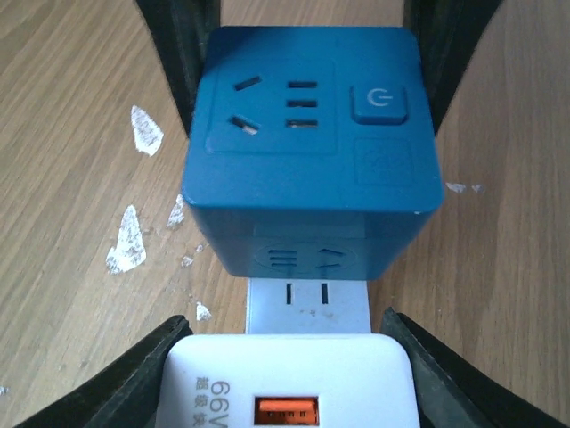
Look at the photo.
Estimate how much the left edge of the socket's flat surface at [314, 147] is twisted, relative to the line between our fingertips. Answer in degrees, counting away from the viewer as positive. 1
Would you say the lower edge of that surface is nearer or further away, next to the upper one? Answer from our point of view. Nearer.
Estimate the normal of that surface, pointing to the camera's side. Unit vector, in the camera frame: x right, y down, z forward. [-0.03, -0.41, -0.91]
